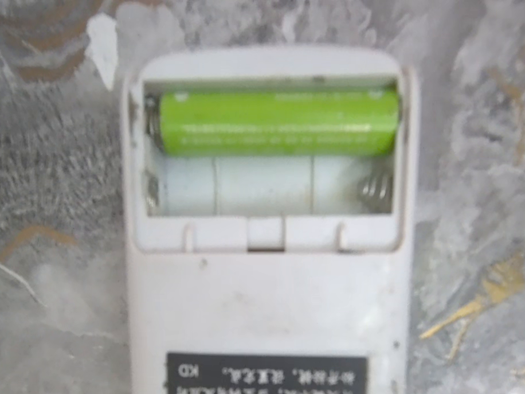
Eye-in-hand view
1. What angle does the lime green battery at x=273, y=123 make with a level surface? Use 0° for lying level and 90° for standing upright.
2 degrees
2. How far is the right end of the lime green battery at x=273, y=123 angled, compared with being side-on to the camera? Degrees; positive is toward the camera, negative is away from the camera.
4
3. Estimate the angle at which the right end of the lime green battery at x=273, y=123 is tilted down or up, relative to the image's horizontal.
up by 1 degree
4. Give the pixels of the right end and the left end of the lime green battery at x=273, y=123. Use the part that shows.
x=398, y=122 and x=149, y=125
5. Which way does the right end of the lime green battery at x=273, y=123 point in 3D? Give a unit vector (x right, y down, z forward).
[1.00, 0.00, -0.09]
